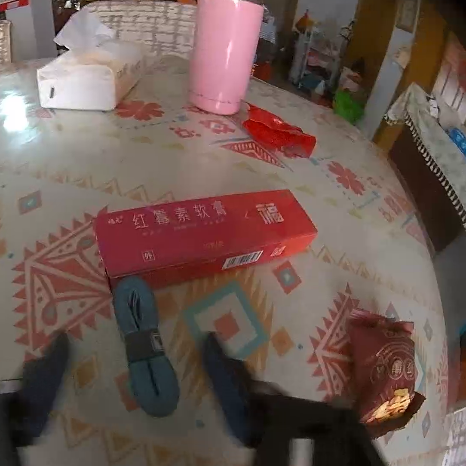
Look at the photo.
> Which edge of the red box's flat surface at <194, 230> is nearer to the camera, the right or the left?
Left.
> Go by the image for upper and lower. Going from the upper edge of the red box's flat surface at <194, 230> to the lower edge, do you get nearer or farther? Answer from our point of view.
Nearer.
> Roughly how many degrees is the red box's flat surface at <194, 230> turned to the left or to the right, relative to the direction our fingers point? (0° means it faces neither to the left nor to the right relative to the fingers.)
0°.
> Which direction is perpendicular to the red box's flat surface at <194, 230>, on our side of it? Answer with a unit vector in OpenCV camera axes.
(0.31, -0.58, -0.75)
